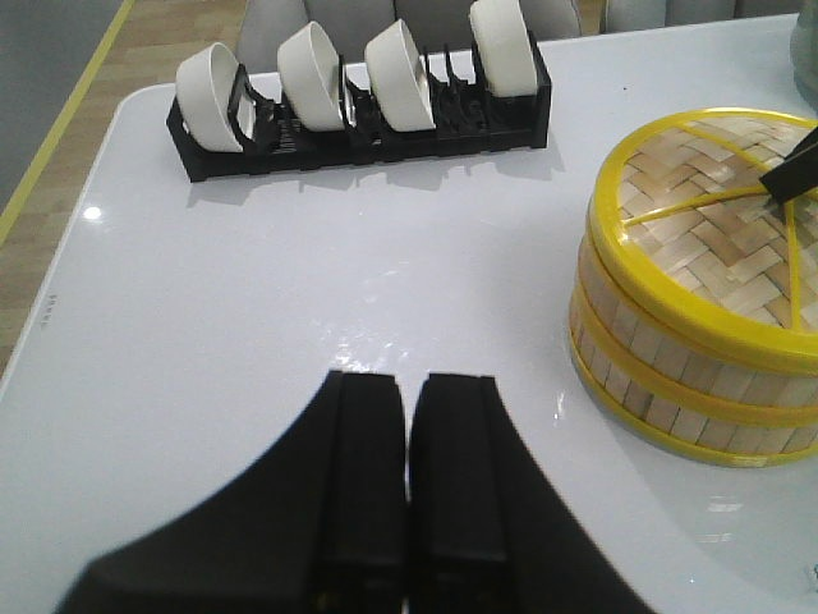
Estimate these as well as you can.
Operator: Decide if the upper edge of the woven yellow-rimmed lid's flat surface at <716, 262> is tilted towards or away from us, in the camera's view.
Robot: Away
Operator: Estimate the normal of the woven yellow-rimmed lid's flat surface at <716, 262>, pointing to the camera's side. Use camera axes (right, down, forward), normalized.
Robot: [-0.25, -0.52, -0.81]
